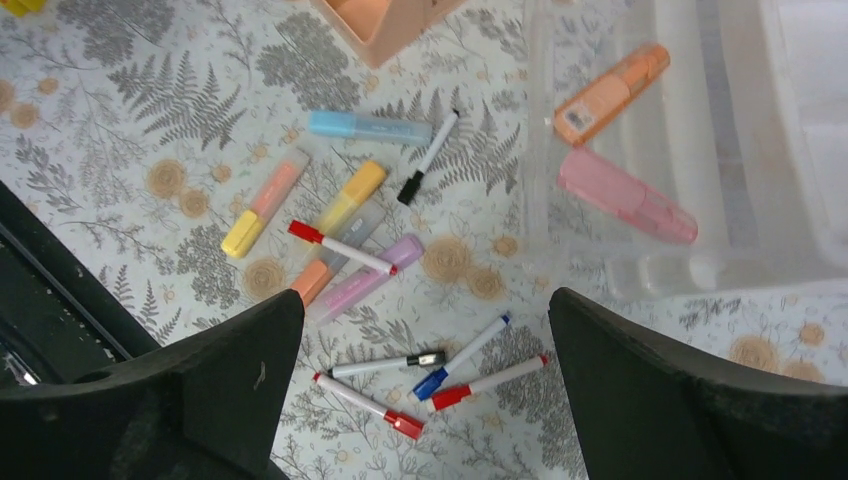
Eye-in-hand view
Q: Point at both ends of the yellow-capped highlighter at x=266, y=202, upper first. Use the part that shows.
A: x=303, y=152 and x=229, y=255
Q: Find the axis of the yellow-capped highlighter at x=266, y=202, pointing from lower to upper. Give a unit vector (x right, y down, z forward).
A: (0.53, -0.83, 0.17)
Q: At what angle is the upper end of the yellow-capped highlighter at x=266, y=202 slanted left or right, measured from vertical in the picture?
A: 36° right
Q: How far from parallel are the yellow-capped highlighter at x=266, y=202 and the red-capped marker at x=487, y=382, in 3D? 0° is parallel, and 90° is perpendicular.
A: 38°
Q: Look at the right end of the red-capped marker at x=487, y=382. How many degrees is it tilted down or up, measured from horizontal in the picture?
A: 21° up
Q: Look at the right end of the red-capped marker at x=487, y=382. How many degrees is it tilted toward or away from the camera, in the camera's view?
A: 5° away
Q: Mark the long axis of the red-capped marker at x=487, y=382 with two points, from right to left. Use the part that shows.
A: x=547, y=359 and x=426, y=405
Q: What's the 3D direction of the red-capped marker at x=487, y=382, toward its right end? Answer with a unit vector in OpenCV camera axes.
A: (0.94, -0.33, 0.06)
